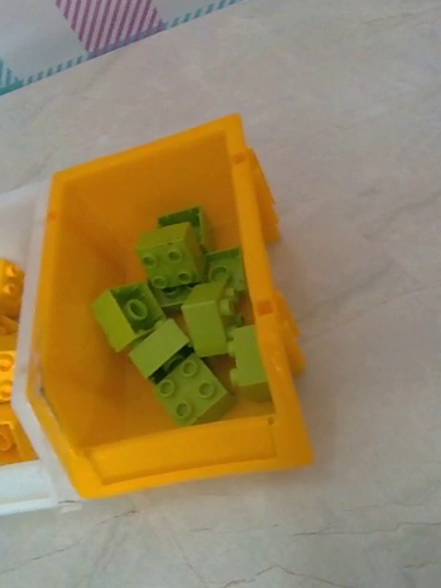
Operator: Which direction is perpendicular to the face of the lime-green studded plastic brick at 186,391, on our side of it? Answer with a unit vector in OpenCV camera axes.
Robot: x=-0.29, y=-0.37, z=-0.88
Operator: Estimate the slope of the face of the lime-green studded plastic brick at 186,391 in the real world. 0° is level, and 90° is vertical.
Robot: 6 deg.
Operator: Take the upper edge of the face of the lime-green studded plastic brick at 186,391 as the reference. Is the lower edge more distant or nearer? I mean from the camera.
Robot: Nearer.
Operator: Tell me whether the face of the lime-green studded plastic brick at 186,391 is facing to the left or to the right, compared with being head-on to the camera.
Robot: To the left.
